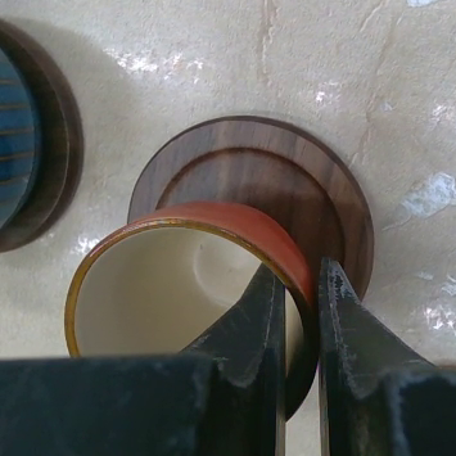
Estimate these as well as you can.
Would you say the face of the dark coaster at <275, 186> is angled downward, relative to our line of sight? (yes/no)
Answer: Yes.
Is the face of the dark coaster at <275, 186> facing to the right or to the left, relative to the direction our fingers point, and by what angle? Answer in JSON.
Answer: {"direction": "left", "degrees": 12}
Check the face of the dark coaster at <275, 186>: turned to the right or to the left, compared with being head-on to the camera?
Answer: Left.
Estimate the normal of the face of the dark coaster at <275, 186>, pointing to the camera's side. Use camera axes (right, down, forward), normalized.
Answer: (-0.31, 0.25, -0.92)
